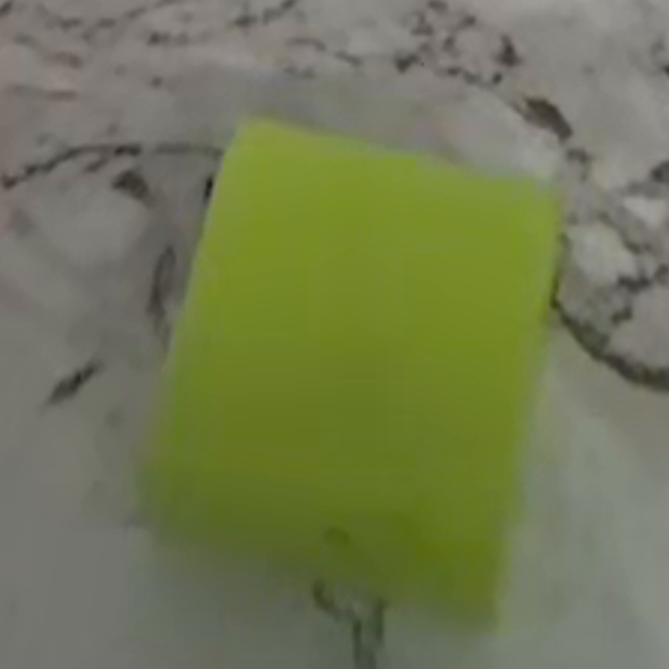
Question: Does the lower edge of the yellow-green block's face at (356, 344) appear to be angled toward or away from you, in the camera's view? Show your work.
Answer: Normal (right, down, forward): (-0.09, -0.32, -0.94)
Result: toward

